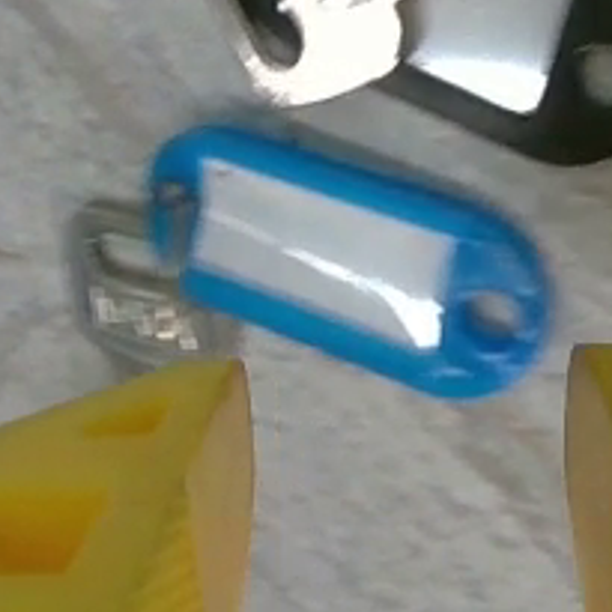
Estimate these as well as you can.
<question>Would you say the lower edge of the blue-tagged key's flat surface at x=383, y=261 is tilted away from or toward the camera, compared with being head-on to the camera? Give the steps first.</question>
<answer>Normal (right, down, forward): (-0.47, 0.39, -0.79)
Result: Away from the camera</answer>
